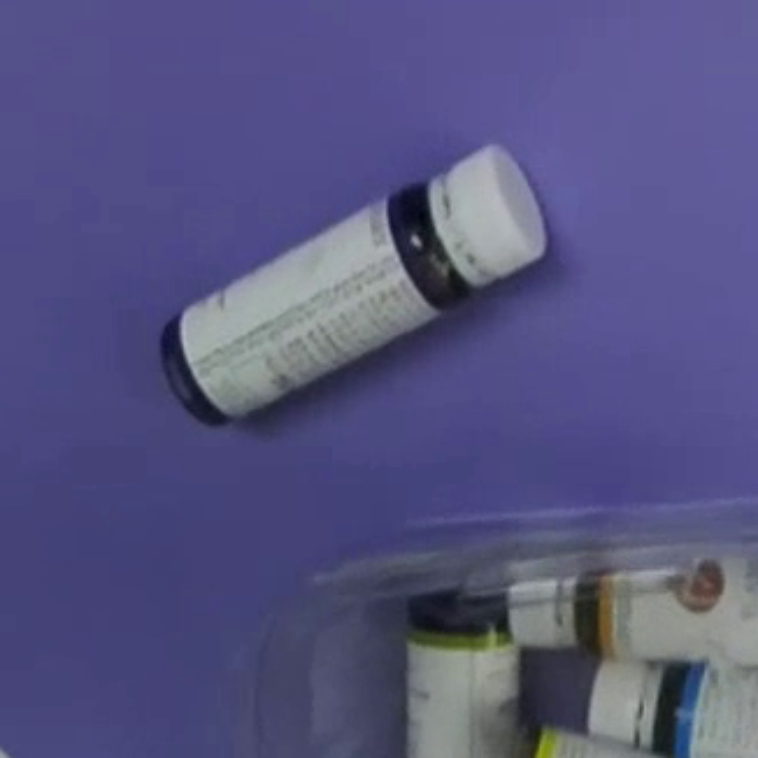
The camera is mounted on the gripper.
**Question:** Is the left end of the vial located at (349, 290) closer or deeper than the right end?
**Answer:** deeper

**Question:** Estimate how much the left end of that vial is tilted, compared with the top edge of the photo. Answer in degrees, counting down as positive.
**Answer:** 28

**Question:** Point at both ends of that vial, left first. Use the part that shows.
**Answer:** (170, 384) and (533, 193)

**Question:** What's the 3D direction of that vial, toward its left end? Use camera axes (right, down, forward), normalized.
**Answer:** [-0.85, 0.40, 0.34]

